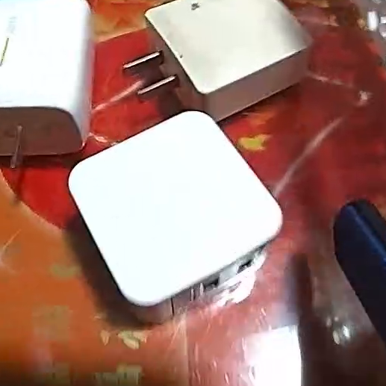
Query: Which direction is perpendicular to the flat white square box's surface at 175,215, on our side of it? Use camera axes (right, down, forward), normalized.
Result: x=-0.01, y=-0.42, z=-0.91
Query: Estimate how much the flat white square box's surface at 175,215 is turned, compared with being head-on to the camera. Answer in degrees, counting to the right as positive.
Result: -3
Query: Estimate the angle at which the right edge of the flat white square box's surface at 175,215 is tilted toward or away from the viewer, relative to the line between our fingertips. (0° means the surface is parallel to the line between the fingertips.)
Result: 7 deg toward.
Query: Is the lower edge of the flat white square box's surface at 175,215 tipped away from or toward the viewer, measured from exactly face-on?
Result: Toward.
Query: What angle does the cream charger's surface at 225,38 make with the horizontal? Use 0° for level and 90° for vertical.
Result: 1 deg.
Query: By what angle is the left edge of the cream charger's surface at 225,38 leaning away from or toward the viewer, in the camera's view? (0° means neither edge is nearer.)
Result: 4 deg toward.
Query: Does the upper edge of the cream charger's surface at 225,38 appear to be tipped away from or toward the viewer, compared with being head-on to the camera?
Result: Away.
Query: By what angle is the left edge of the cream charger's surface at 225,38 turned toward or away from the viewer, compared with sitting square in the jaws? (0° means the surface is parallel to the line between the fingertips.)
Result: 6 deg away.
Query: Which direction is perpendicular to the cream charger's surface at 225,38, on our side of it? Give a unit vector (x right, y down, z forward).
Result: x=0.01, y=-0.41, z=-0.91
